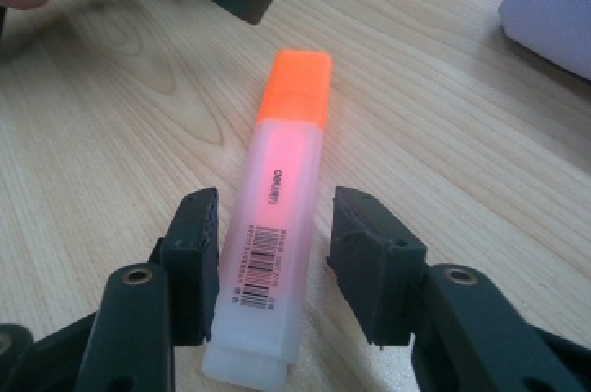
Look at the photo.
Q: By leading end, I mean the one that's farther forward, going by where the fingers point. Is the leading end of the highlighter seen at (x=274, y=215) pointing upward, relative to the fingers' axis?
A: Yes.
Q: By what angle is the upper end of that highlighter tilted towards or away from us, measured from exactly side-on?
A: Away by 35 degrees.
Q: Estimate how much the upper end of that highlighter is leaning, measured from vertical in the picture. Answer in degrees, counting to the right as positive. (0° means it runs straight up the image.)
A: 11
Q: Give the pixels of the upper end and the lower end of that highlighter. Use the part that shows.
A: (x=305, y=50) and (x=243, y=385)
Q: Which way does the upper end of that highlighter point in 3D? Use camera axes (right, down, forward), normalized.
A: [0.13, -0.84, 0.53]
